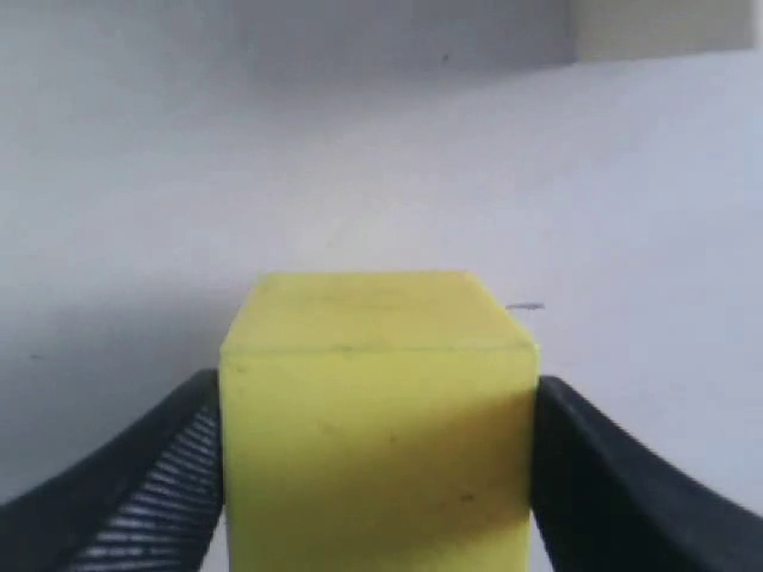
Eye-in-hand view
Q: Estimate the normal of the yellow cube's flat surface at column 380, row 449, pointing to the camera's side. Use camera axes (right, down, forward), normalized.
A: (0.08, 0.26, -0.96)
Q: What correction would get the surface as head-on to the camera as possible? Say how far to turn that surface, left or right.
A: Turn it left by 5 degrees.
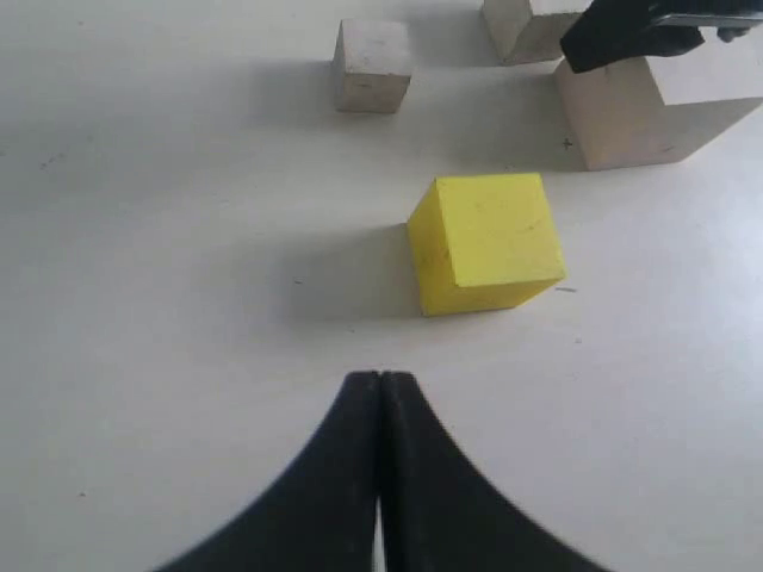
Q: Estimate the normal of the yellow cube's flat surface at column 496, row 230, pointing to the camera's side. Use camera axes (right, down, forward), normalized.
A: (0.19, -0.29, -0.94)
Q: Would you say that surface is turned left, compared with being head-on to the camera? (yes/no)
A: No.
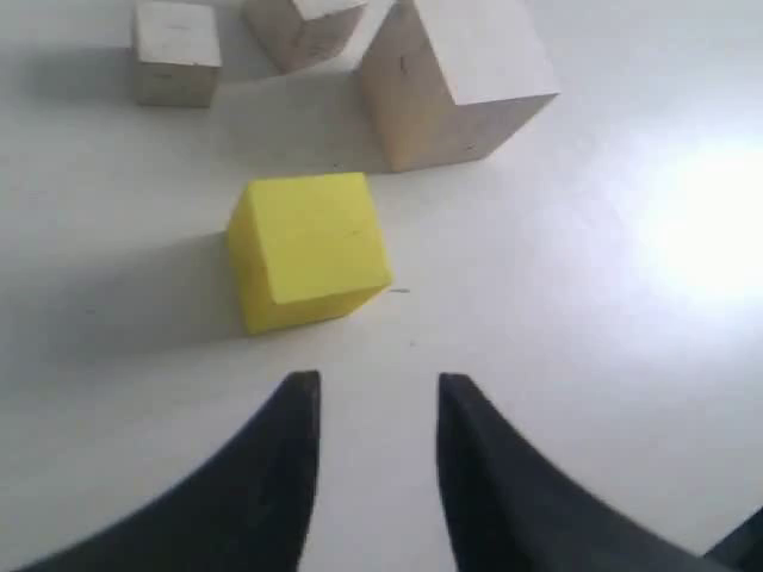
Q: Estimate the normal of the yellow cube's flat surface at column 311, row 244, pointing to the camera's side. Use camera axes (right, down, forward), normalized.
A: (0.38, -0.30, -0.88)
